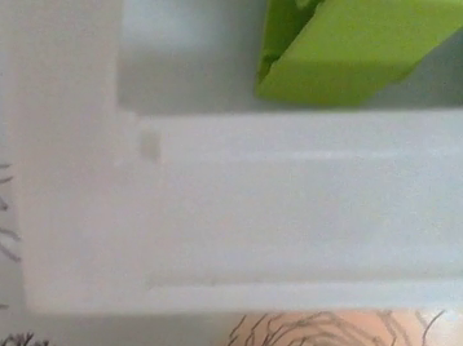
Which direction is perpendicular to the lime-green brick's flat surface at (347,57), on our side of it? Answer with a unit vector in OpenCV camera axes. x=-0.12, y=0.93, z=-0.35
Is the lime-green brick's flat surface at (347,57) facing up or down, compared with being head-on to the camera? Down.
